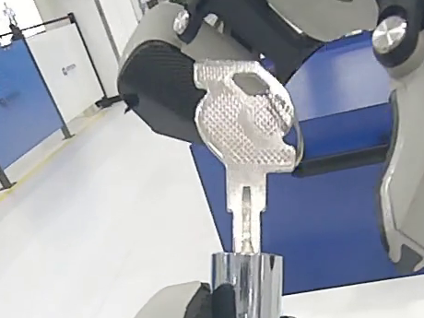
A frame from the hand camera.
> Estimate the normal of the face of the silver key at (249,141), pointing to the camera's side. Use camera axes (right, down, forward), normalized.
[-0.04, -0.11, -0.99]
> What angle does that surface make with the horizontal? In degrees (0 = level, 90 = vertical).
68°
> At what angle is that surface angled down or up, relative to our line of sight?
8° up
